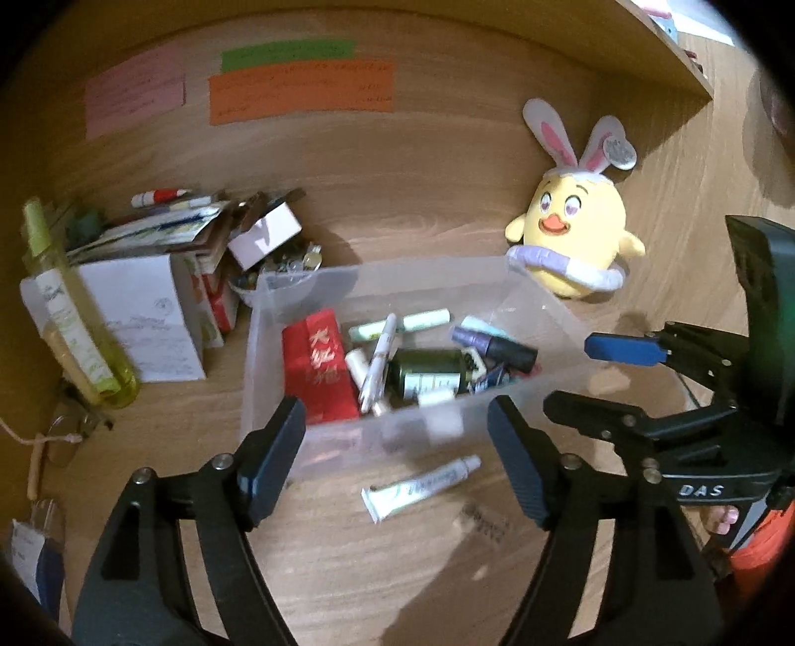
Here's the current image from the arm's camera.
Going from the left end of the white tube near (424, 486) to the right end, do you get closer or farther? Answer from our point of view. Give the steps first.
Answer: Ends: right (480, 459); left (366, 508)
Axis, left to right (right, down, forward): (0.92, -0.29, 0.26)
Result: farther
